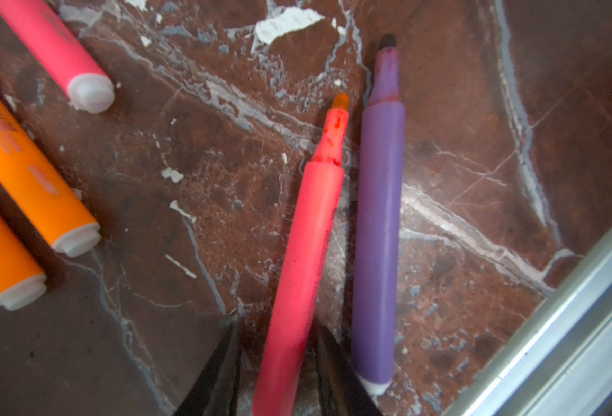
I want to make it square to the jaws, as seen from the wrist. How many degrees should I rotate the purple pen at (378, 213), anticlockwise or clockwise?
Turn it anticlockwise by 3 degrees

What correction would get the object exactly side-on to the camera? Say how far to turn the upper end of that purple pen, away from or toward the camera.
Turn it away from the camera by 3 degrees

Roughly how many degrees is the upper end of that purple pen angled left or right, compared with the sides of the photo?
Right by 3 degrees

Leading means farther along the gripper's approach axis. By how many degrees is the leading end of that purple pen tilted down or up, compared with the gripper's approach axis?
Up by 65 degrees

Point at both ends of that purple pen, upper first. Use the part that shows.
(387, 34) and (368, 394)

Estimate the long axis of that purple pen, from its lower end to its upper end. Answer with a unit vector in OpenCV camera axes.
[0.05, -1.00, -0.03]

